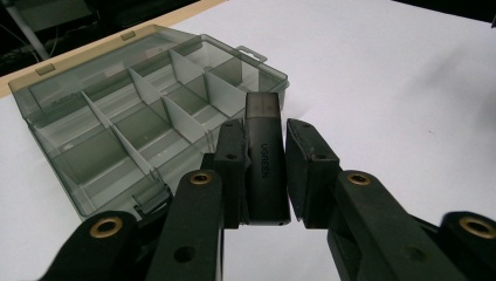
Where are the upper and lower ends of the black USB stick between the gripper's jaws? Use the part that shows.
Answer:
262,92 and 270,224
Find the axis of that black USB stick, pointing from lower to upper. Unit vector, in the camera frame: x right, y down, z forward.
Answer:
[-0.02, -0.88, 0.48]
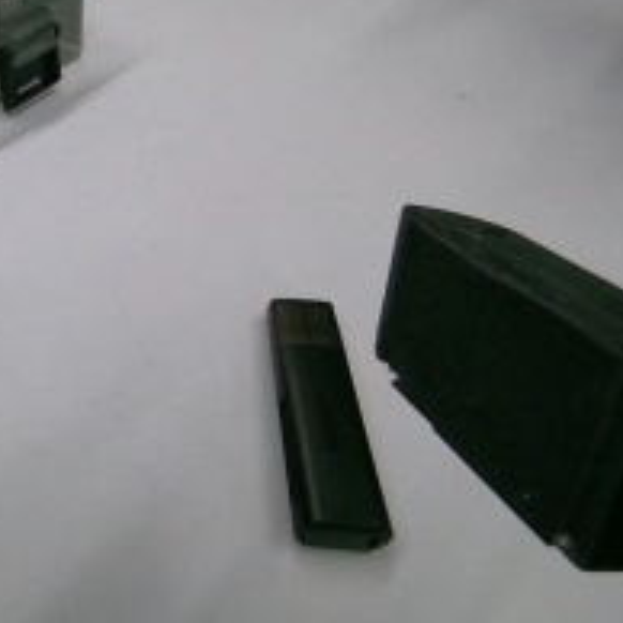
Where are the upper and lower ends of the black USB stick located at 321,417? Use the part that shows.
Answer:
296,296 and 347,551
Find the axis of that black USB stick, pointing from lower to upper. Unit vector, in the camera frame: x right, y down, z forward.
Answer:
[-0.14, -0.75, 0.64]
